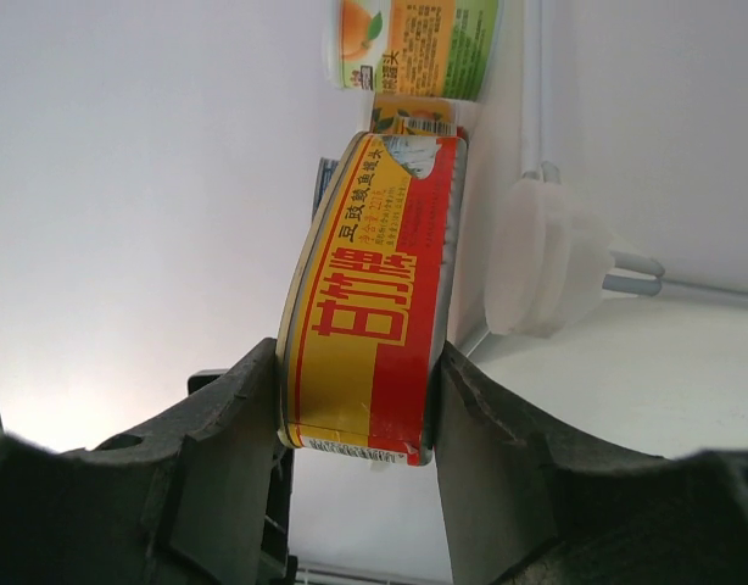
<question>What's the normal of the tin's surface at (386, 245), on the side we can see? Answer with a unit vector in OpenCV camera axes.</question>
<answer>x=0.00, y=-0.54, z=-0.84</answer>
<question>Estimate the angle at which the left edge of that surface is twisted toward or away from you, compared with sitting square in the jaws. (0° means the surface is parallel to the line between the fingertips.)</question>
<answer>Away by 2°.</answer>
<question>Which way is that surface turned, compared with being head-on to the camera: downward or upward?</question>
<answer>Up.</answer>
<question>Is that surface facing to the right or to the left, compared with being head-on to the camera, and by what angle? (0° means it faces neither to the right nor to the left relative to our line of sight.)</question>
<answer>Right by 1°.</answer>
